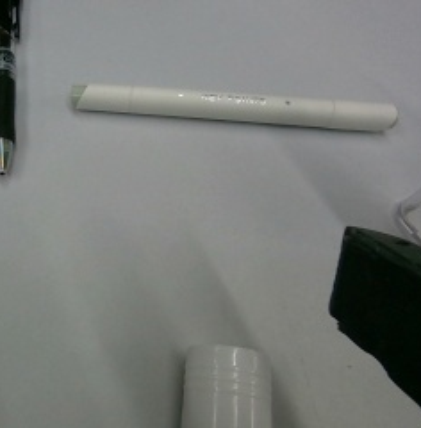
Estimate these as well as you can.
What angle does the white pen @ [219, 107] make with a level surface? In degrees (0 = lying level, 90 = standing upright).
0°
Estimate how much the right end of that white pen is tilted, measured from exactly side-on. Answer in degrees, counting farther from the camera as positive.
9
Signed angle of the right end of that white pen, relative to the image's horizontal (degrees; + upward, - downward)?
-4
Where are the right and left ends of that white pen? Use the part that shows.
[396, 120] and [72, 96]
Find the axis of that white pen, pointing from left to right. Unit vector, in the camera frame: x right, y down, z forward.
[0.98, 0.10, 0.14]
